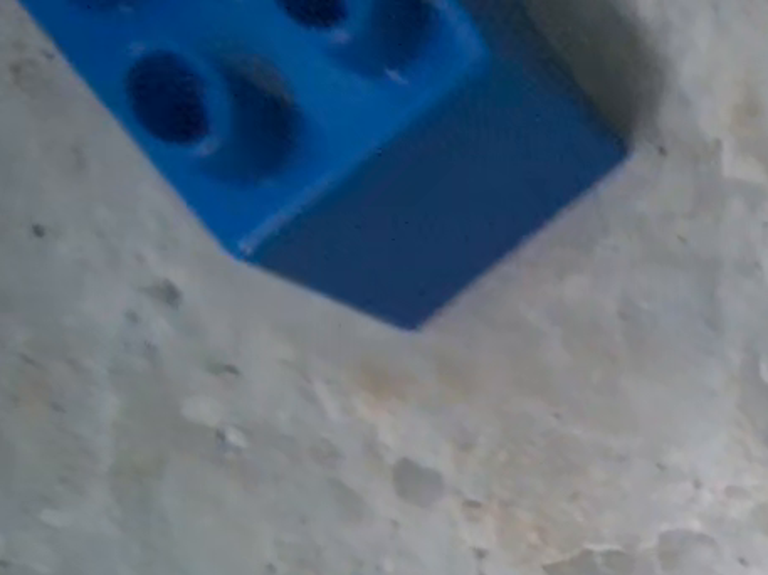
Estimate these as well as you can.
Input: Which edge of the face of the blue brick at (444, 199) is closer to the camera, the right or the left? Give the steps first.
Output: Normal (right, down, forward): [0.45, 0.71, -0.54]
Result: the left edge
